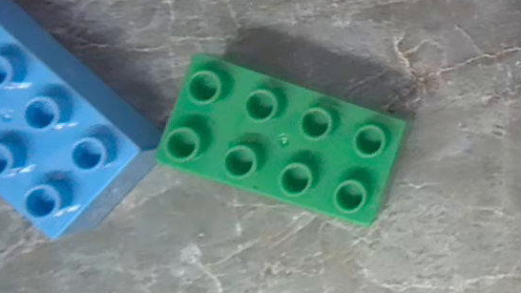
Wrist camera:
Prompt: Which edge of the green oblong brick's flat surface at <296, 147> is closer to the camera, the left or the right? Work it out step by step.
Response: Normal (right, down, forward): [-0.35, 0.08, -0.93]
Result: the right edge

